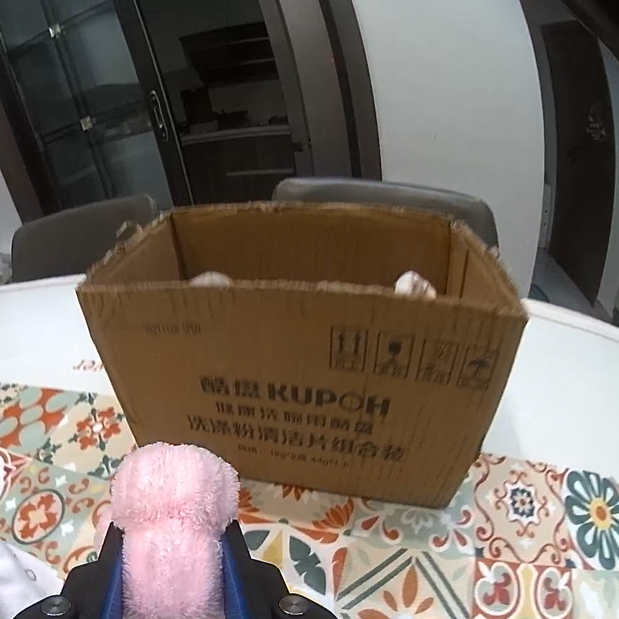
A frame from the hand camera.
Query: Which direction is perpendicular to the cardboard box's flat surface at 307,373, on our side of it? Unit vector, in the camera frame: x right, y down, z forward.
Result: (-0.12, 0.50, -0.86)
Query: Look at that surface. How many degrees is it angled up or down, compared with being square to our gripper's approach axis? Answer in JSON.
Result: {"direction": "down", "degrees": 37}
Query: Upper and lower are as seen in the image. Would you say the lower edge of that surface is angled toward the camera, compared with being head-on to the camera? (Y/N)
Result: N
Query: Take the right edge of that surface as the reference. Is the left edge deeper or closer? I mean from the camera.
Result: Deeper.
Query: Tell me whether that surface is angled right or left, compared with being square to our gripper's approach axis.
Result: Left.
